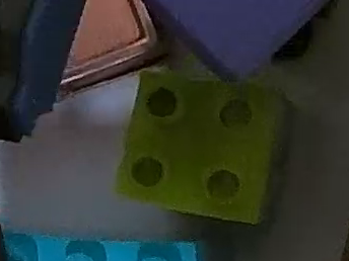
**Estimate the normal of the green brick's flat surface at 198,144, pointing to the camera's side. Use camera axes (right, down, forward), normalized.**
x=-0.24, y=0.01, z=-0.97

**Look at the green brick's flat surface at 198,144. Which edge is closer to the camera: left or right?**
Right

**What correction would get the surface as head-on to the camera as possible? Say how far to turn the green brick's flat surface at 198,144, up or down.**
Turn it up by 2°

